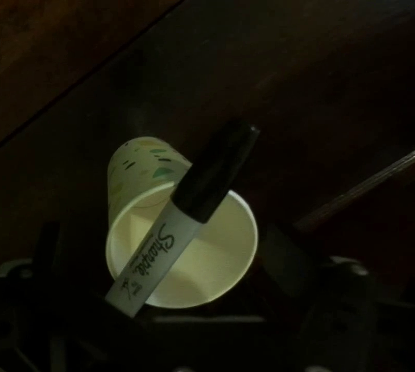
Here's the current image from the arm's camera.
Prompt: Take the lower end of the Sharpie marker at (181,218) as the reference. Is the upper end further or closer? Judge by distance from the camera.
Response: closer

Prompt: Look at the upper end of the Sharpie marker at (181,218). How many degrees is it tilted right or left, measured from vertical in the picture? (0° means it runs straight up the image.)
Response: right by 35 degrees

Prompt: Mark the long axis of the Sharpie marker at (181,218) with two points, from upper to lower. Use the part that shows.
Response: (249,124) and (117,309)

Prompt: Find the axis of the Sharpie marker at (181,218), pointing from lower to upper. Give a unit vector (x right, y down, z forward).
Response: x=0.55, y=-0.80, z=-0.23

